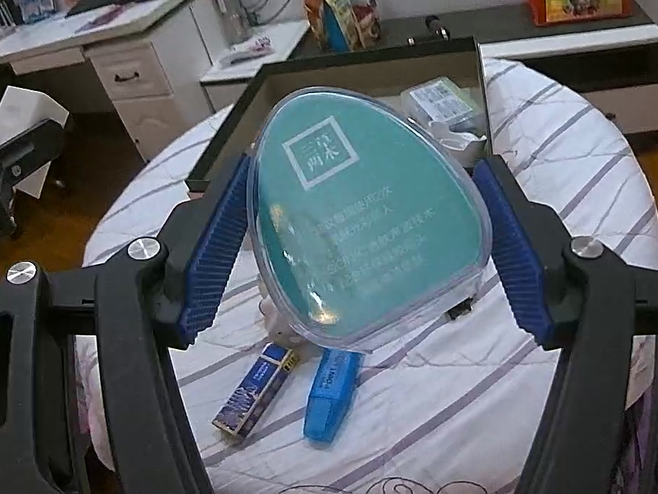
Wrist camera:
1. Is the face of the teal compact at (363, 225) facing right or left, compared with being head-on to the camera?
left
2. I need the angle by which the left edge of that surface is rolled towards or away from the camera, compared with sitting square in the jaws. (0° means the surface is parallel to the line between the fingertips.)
11° away
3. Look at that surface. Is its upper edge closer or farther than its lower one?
farther
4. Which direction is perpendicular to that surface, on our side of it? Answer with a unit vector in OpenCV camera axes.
[-0.26, -0.19, -0.95]
